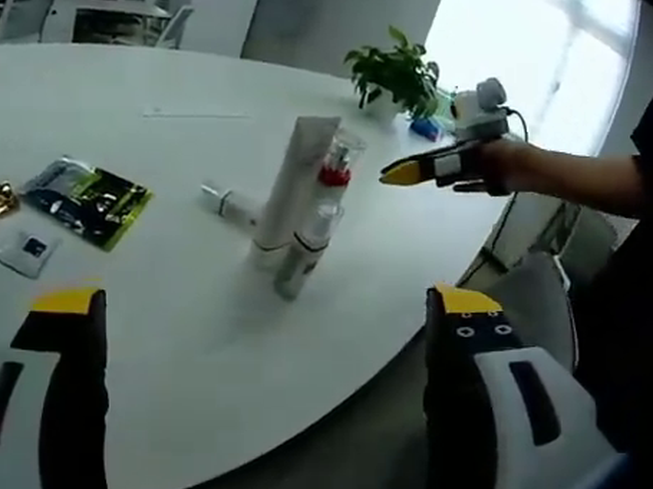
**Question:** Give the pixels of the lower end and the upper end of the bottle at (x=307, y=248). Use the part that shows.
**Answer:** (x=280, y=295) and (x=332, y=201)

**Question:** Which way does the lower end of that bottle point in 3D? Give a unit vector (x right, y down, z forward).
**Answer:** (-0.41, 0.73, 0.55)

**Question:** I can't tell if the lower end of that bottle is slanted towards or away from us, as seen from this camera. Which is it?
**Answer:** away

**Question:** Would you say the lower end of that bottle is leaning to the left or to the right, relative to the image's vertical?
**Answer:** left

